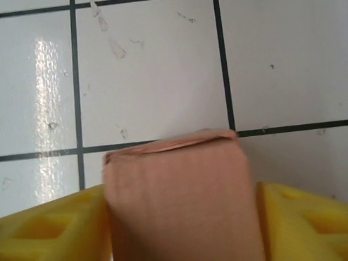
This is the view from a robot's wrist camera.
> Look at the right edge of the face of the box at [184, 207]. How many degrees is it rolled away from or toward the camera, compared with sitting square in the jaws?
toward by 2°
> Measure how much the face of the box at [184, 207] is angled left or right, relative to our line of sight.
left by 2°
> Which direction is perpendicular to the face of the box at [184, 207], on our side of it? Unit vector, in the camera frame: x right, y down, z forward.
x=-0.07, y=-0.02, z=-1.00
